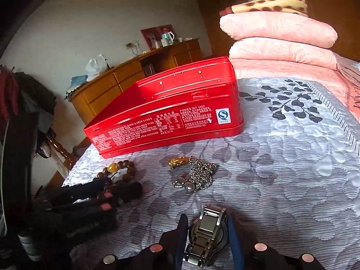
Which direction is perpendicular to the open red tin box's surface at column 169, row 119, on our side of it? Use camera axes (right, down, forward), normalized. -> [-0.19, 0.58, -0.79]
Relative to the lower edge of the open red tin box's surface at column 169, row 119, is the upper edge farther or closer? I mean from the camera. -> Closer
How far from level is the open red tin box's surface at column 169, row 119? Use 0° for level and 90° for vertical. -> 90 degrees
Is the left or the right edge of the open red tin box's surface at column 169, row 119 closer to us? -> Right
